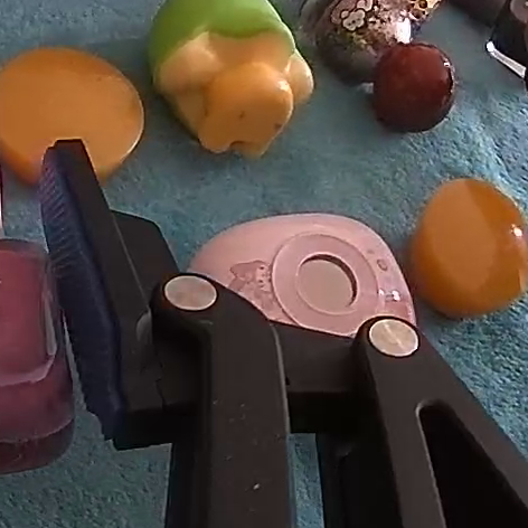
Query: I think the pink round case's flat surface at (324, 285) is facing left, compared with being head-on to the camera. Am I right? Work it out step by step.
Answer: Normal (right, down, forward): [0.36, -0.53, -0.76]
Result: no
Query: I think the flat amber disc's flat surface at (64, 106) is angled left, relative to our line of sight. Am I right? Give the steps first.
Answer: Normal (right, down, forward): [0.43, -0.40, -0.81]
Result: no
